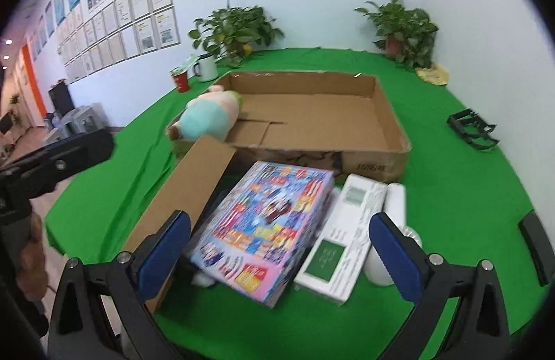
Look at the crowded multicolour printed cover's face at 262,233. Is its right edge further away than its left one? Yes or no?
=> no
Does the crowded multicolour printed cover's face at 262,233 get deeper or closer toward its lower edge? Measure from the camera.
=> closer
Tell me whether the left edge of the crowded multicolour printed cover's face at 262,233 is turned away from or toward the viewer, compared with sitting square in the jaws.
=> away
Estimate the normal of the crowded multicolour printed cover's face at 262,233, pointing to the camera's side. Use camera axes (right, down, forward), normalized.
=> (-0.19, -0.71, -0.68)
